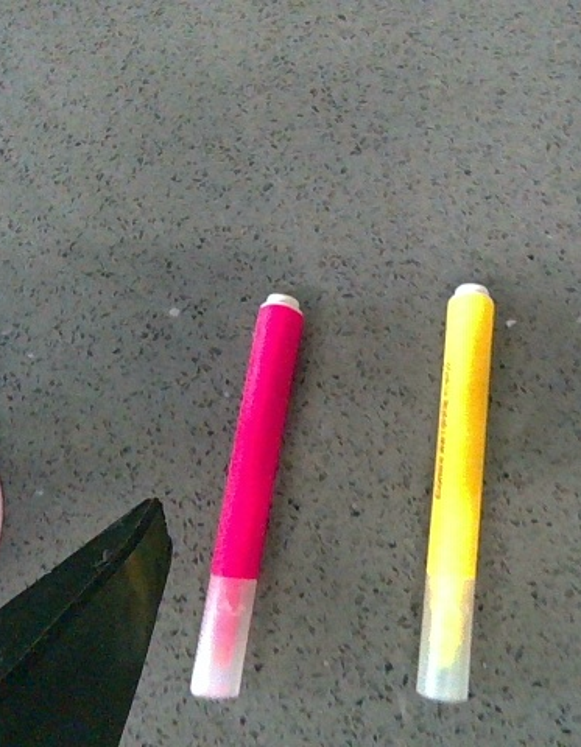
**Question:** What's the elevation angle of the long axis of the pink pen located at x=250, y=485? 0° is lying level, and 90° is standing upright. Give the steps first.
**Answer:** Ends: upper x=284, y=295; lower x=212, y=697
Axis, lower to upper (right, down, forward): x=0.16, y=-0.96, z=0.23
Up: x=-0.23, y=-0.28, z=-0.93
Result: 1 degree

